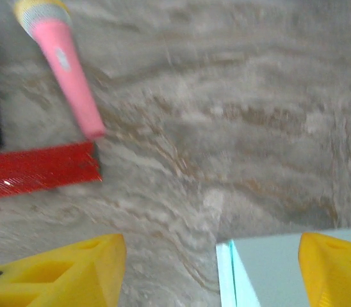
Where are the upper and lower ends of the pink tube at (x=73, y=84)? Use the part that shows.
(x=45, y=19) and (x=96, y=138)
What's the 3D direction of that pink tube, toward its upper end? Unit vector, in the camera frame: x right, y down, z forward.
[-0.41, -0.90, 0.13]
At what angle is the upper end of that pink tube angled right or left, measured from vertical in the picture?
left by 23 deg
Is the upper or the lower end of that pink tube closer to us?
the lower end
